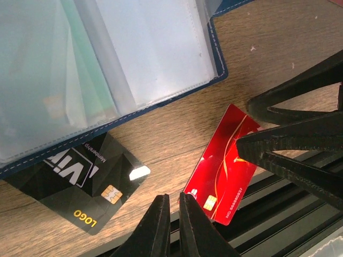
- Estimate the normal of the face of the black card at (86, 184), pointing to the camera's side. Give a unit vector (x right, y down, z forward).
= x=0.38, y=0.11, z=-0.92
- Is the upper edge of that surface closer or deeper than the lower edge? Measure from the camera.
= Closer.
